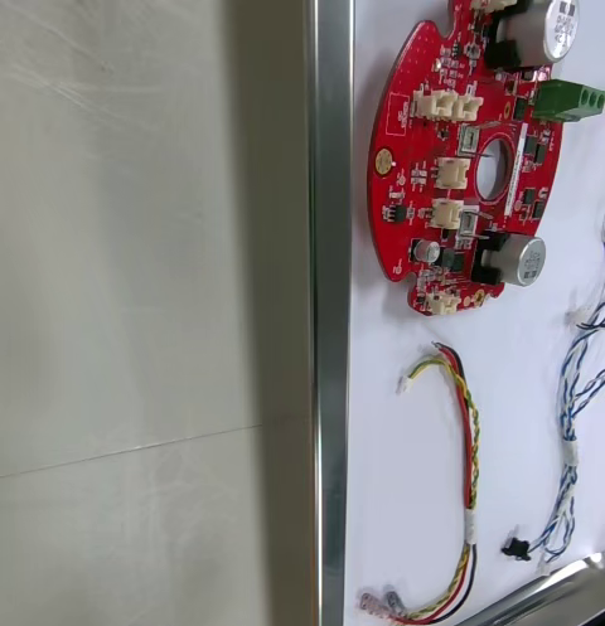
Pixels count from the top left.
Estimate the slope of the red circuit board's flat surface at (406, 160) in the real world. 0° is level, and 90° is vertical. 2°
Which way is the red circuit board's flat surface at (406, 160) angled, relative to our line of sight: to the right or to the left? right
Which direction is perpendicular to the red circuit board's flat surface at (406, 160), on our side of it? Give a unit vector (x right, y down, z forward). (0.49, 0.22, -0.85)
